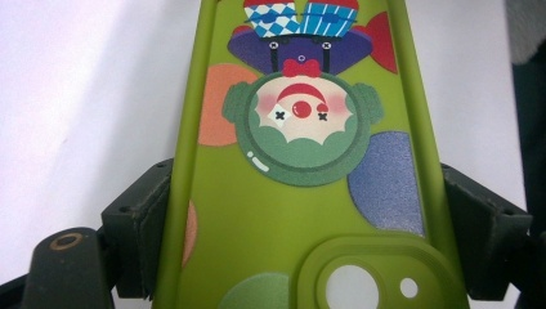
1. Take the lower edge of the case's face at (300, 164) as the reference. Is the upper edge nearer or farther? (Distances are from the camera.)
Farther.
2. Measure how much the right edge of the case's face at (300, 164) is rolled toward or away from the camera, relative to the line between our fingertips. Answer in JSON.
{"direction": "toward", "degrees": 1}
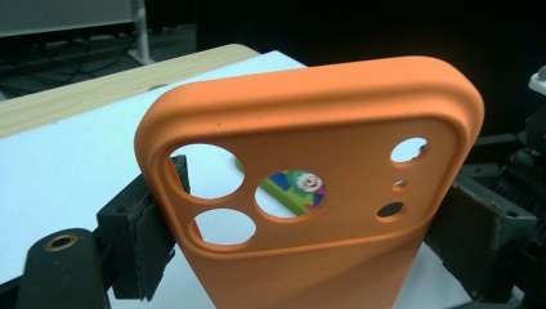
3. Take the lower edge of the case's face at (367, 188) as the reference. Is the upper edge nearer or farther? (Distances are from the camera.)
Nearer.
